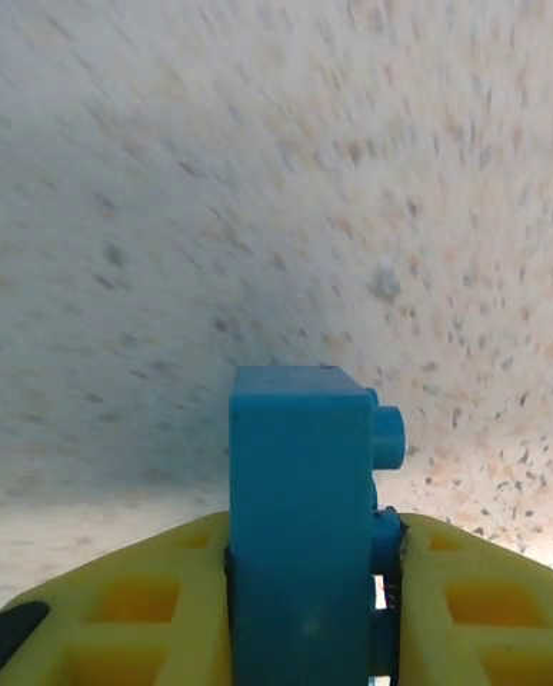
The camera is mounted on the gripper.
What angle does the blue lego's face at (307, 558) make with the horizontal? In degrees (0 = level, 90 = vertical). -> 5°.
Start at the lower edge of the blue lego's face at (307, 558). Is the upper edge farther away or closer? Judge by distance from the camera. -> Closer.
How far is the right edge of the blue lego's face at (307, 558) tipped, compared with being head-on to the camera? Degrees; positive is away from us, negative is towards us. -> 6
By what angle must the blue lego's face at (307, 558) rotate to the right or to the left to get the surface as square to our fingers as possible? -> Turn it to the left by 8°.
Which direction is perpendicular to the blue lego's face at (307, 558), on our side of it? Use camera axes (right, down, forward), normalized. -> x=0.04, y=0.10, z=-0.99
